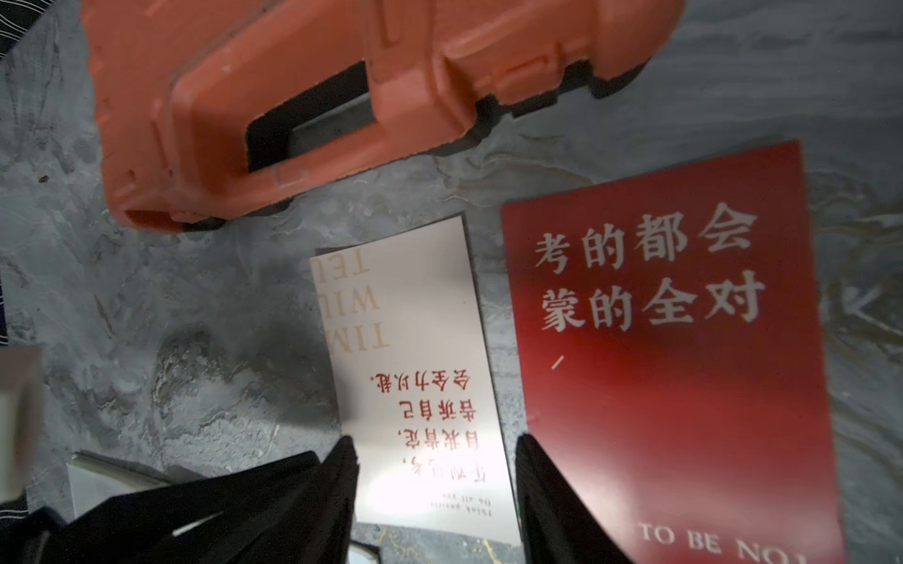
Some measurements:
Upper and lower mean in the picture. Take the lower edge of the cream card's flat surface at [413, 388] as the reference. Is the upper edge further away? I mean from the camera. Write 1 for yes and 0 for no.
0

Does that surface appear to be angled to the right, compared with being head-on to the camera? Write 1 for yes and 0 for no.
0

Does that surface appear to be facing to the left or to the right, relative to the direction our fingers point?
Left

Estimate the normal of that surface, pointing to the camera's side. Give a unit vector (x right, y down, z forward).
[-0.37, 0.08, -0.92]

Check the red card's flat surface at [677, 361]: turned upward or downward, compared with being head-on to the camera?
Down

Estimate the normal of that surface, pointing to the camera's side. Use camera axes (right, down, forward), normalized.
[-0.38, 0.09, -0.92]

